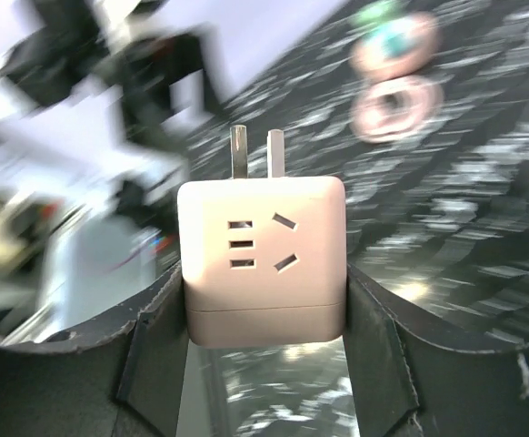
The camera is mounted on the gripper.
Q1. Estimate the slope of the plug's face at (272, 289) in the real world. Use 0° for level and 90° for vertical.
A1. 50°.

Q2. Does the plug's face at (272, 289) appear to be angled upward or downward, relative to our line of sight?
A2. Downward.

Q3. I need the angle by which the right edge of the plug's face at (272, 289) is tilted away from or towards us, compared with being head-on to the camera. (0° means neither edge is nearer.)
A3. Away from us by 2°.

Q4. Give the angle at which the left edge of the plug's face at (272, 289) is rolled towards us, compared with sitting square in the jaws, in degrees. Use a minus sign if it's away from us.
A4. 2

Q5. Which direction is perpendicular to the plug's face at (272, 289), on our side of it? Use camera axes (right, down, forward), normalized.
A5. (0.02, 0.11, -0.99)

